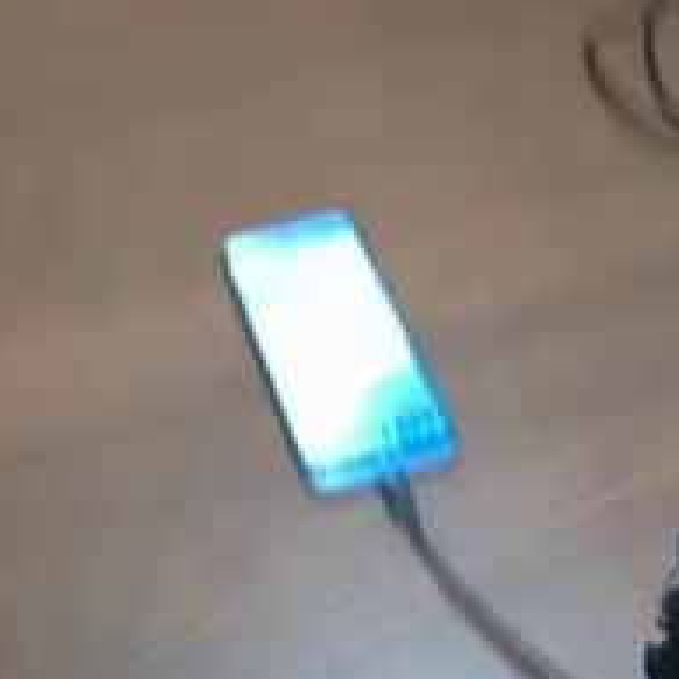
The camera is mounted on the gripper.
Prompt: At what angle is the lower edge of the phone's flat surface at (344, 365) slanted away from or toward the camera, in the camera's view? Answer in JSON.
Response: {"direction": "toward", "degrees": 37}

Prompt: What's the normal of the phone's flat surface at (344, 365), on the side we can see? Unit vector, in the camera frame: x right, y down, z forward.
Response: x=0.02, y=-0.62, z=-0.78

